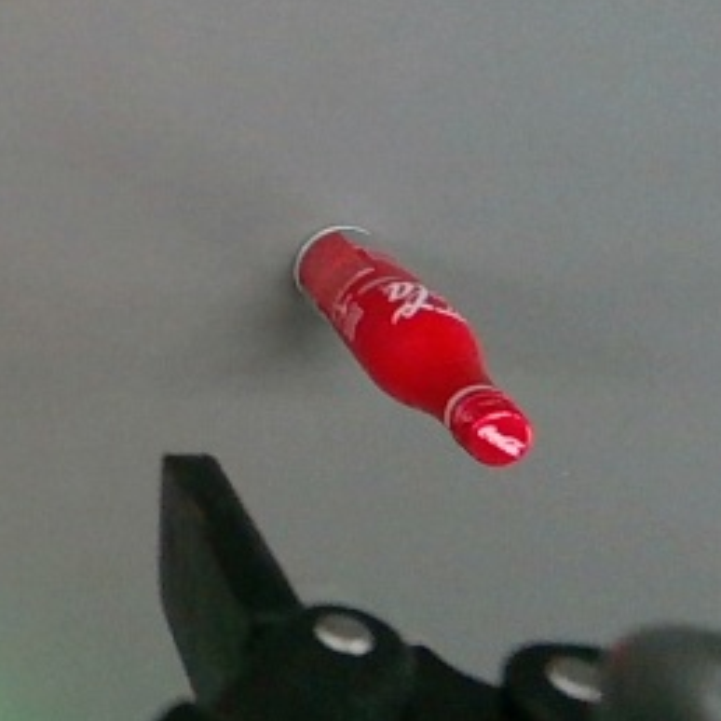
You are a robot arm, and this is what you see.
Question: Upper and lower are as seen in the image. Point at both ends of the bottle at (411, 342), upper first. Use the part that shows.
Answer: (312, 237) and (520, 458)

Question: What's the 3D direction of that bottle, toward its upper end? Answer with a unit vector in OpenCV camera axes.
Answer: x=-0.38, y=-0.49, z=0.79

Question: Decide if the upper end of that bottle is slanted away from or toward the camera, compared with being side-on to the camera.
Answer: Away from the camera.

